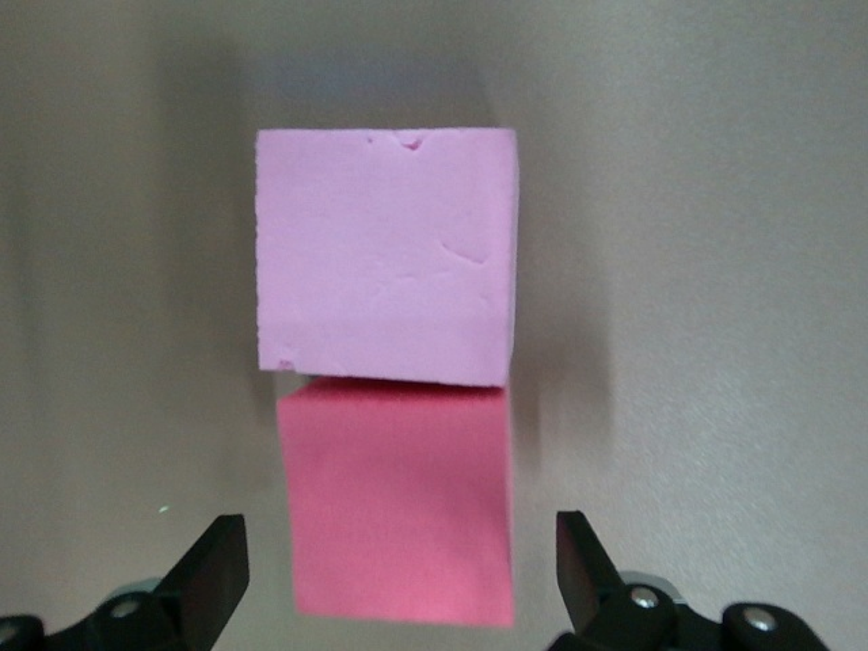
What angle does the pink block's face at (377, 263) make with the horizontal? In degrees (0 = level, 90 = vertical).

2 deg

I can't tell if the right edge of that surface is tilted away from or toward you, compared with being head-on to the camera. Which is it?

toward

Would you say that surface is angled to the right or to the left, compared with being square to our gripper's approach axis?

left

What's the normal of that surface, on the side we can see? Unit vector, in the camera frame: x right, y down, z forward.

[-0.18, 0.09, -0.98]

